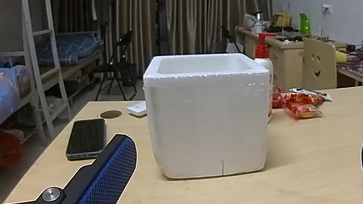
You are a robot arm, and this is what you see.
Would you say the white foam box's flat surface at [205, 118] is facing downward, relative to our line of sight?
Yes.
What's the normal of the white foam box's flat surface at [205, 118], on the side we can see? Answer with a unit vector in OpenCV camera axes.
(0.01, 0.32, -0.95)
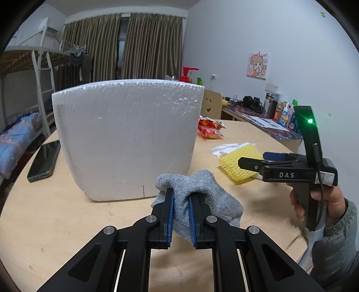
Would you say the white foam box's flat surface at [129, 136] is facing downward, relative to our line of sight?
Yes.
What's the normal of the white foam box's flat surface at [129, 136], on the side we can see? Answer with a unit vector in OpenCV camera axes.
(0.32, 0.48, -0.81)
